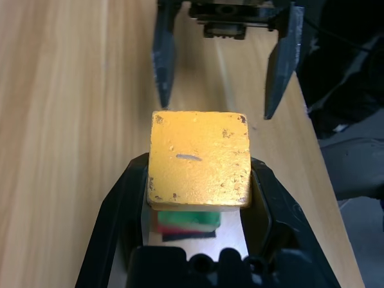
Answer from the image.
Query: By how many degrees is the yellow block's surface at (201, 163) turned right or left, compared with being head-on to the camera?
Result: 5° right
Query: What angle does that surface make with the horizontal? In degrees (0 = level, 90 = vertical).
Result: 3°
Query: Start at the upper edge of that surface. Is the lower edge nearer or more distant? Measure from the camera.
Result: Nearer
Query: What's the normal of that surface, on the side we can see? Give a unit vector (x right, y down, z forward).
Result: [0.05, -0.37, -0.93]
